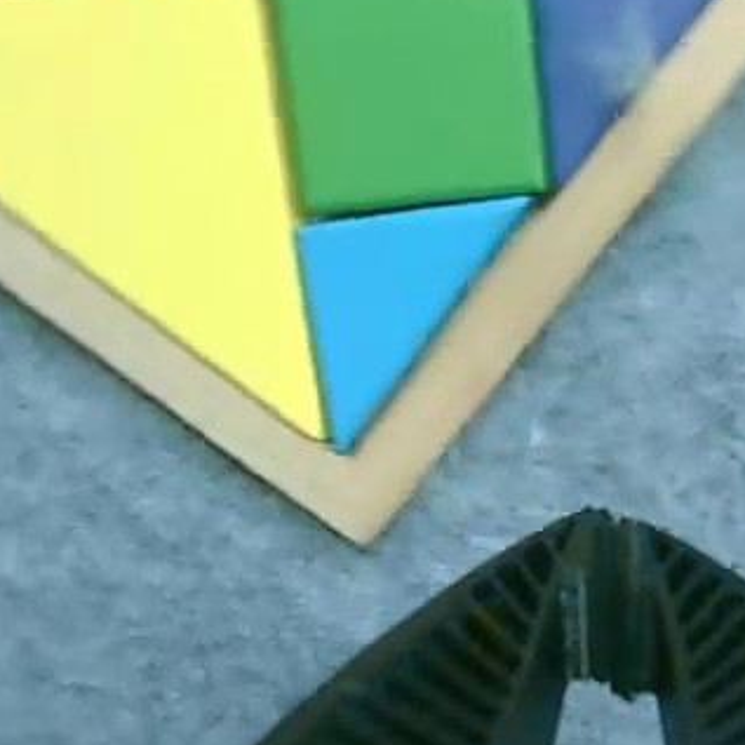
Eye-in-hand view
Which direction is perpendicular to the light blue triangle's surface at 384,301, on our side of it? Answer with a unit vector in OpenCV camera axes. [-0.24, 0.24, -0.94]
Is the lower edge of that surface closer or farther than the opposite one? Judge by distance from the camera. farther
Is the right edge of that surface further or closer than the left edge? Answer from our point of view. closer
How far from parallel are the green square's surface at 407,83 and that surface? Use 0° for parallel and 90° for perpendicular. 2 degrees
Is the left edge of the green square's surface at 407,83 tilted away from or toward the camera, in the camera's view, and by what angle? away from the camera by 14 degrees
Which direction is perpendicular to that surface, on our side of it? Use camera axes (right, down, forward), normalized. [-0.27, 0.23, -0.93]
